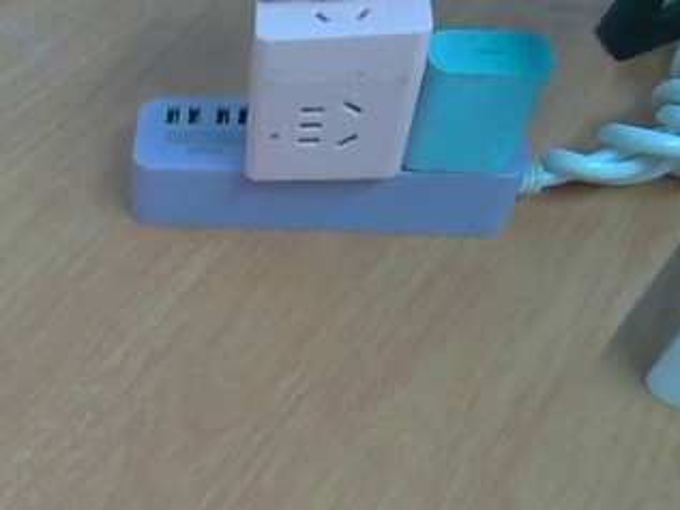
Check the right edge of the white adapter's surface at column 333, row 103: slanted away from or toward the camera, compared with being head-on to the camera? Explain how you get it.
Normal (right, down, forward): (0.11, 0.68, -0.73)
Result: away from the camera

